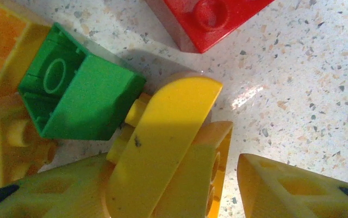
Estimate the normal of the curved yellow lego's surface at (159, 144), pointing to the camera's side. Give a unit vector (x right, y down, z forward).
(0.00, 0.20, -0.98)
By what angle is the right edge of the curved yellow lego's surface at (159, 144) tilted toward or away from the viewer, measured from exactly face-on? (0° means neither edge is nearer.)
toward by 4 deg
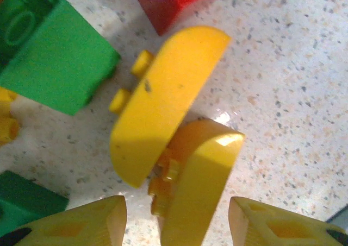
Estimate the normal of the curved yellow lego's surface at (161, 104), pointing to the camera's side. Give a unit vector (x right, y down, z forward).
(0.25, 0.19, -0.95)
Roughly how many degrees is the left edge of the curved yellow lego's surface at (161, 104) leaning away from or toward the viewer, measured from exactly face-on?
toward by 11 deg
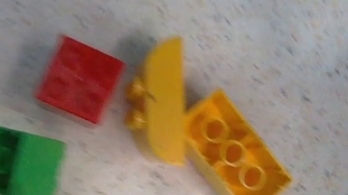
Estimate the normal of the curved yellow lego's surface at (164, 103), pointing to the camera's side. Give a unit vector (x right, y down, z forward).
(0.35, -0.12, -0.93)
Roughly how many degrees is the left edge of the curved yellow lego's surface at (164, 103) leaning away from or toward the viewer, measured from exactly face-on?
toward by 19 deg
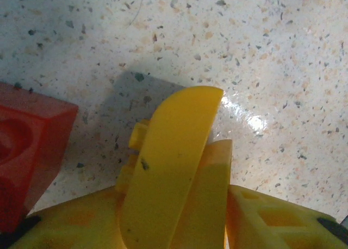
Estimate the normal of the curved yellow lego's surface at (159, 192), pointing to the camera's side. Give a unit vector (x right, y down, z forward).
(-0.01, -0.06, -1.00)
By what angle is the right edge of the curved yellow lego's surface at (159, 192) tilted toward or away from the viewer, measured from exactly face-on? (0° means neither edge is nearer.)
toward by 4 deg
